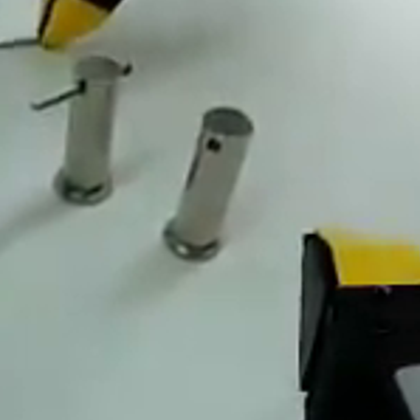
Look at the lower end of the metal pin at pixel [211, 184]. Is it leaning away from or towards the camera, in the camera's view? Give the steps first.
Ends: lower [186, 259]; upper [233, 108]
Axis, upper to lower (right, down, forward): x=-0.22, y=0.72, z=0.66
Result: Away.

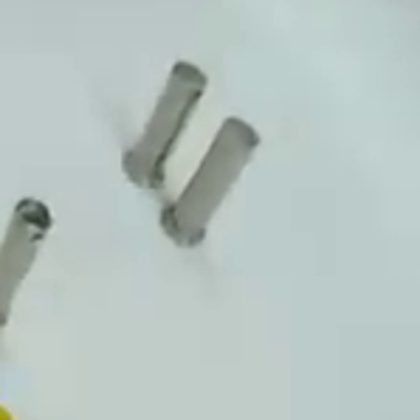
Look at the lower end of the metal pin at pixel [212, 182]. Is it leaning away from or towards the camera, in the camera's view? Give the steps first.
Ends: lower [173, 239]; upper [247, 124]
Axis, upper to lower (right, down, forward): x=-0.49, y=0.64, z=0.59
Result: Away.

